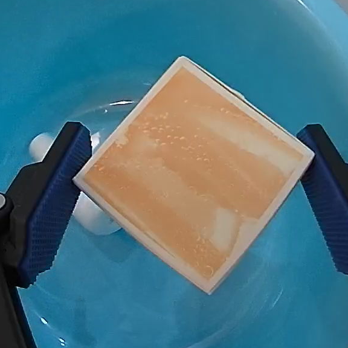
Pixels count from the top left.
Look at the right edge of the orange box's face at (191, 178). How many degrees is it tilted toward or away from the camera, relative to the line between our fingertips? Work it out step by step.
Normal (right, down, forward): x=-0.03, y=-0.12, z=-0.99
Line between the fingertips: x=1.00, y=0.01, z=-0.04
Result: 0 deg
